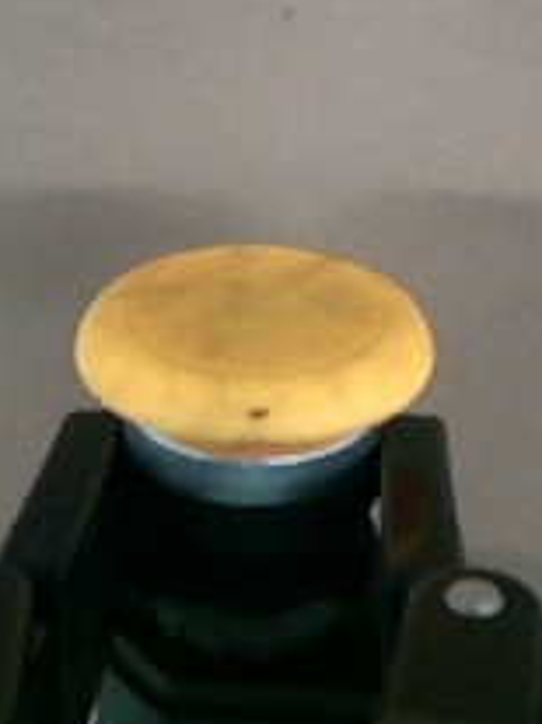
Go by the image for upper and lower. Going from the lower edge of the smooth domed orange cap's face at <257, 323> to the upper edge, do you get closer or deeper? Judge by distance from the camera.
deeper
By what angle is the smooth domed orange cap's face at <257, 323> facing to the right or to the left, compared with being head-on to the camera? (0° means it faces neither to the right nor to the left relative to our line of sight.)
1 deg to the right
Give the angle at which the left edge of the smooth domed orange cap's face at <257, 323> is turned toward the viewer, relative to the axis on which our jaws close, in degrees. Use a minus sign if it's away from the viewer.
3
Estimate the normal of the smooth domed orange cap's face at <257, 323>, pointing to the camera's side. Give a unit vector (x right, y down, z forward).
x=0.01, y=-0.84, z=-0.54
